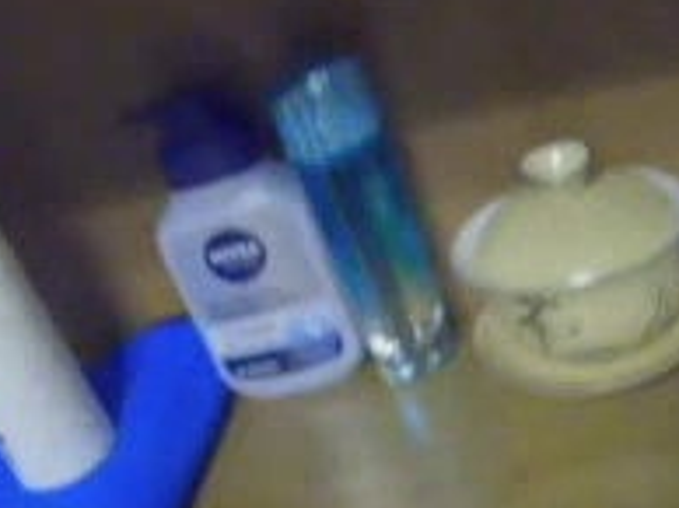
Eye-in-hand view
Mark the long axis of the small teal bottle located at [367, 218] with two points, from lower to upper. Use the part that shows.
[431, 373] and [304, 64]
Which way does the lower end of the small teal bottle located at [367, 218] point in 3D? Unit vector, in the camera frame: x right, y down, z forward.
x=0.32, y=0.84, z=0.44
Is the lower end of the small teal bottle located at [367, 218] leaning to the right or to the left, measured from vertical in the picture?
right
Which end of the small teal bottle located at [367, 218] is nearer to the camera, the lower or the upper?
upper
